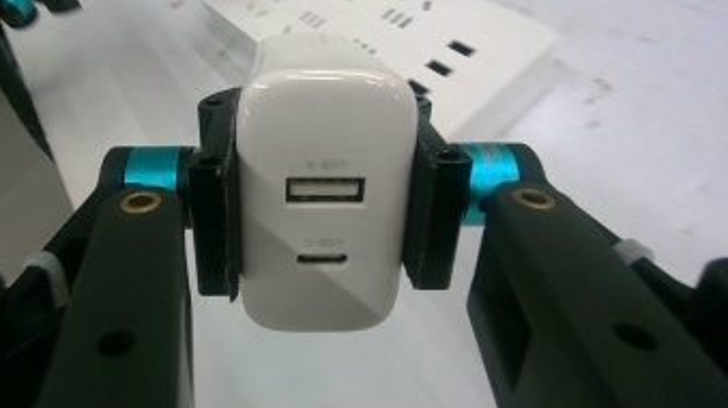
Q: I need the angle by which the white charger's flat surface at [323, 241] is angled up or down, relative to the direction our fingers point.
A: 7 degrees down
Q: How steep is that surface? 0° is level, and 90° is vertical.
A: 62 degrees
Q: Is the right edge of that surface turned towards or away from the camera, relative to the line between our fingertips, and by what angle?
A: 1 degree towards the camera
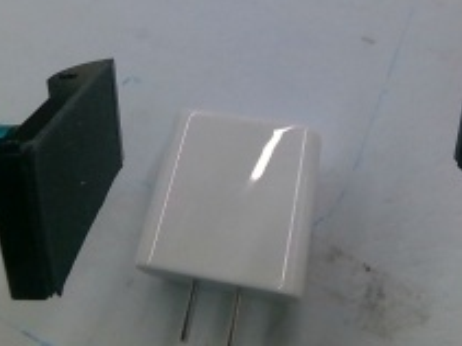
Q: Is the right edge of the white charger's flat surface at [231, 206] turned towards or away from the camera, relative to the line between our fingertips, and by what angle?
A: 2 degrees towards the camera
